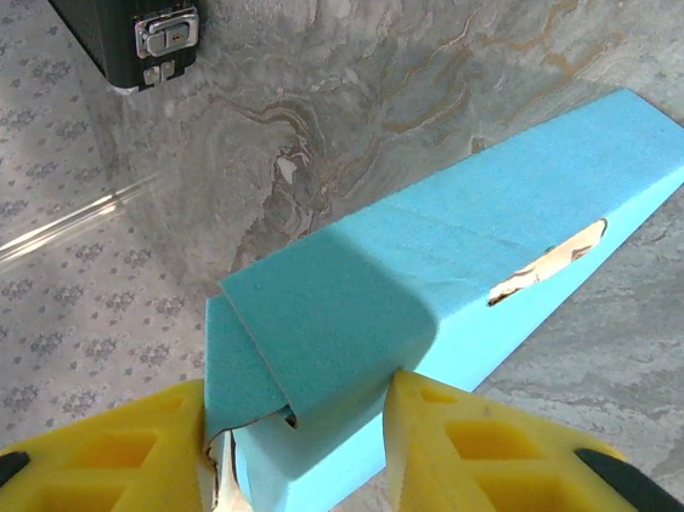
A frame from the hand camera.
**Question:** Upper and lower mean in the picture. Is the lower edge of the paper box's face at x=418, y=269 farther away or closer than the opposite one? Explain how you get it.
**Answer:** Normal (right, down, forward): [0.09, -0.62, -0.78]
Result: Closer

